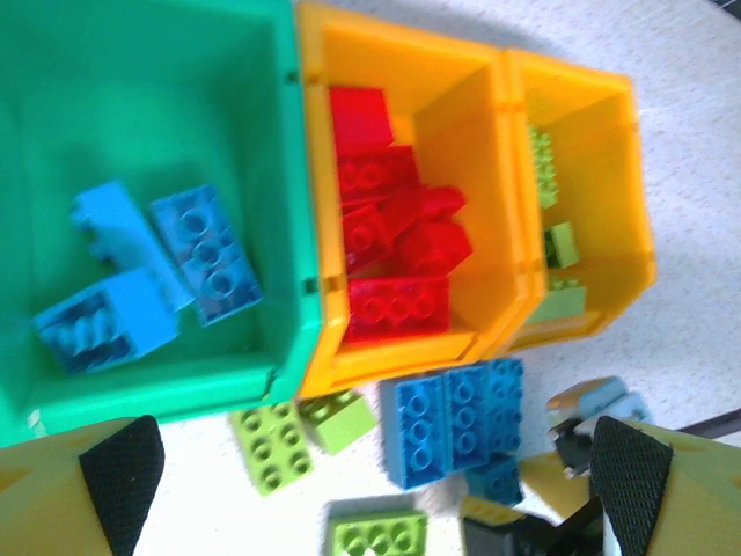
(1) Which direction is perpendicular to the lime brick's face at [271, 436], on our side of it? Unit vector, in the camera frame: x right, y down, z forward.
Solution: [0.43, -0.06, -0.90]
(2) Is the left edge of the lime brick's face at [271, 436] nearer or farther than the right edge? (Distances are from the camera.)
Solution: nearer
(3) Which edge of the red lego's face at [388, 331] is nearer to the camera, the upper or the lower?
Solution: the upper edge
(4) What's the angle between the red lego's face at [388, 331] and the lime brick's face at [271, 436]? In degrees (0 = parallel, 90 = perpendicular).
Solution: 9°
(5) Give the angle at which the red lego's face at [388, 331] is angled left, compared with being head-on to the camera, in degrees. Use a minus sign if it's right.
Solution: -31
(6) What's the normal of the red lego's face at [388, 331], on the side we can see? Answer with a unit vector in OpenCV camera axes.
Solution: [0.47, 0.09, -0.88]
